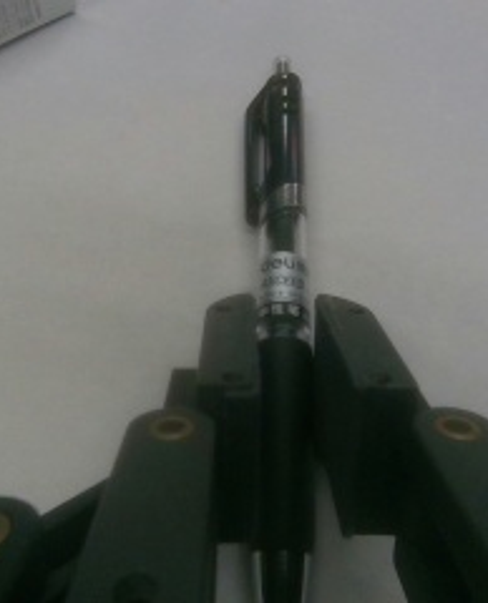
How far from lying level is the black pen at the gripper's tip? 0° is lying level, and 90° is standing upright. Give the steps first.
Ends: lower (291, 602); upper (270, 59)
Axis, upper to lower (right, down, forward): (0.00, 0.82, -0.57)
Up: (0.03, -0.55, -0.83)
Result: 1°
